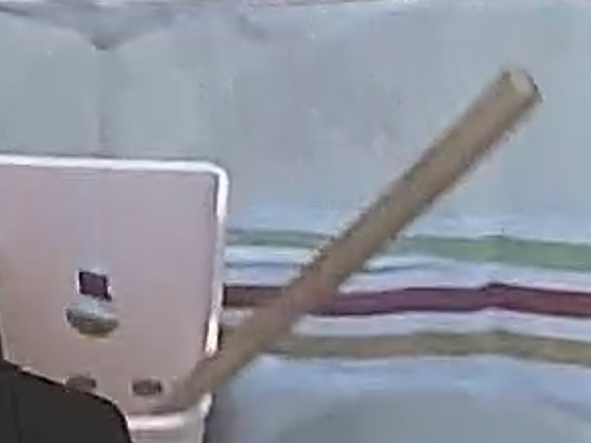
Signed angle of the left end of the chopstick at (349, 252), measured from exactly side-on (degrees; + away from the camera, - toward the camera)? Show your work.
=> Ends: left (158, 416); right (531, 78)
Axis, right to left (right, down, forward): x=-0.53, y=0.51, z=0.67
Result: 43
